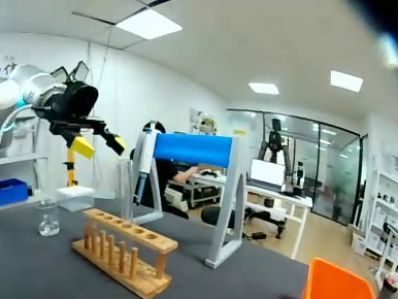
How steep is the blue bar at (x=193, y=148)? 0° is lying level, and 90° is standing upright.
1°
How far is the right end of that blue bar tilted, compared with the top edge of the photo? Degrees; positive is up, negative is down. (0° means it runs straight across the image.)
-6
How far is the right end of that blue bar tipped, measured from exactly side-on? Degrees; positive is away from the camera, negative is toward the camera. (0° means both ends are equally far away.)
-33
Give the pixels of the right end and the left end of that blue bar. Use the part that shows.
(x=232, y=154) and (x=154, y=145)
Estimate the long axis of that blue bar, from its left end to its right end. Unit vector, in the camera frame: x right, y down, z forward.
[0.86, 0.07, -0.51]
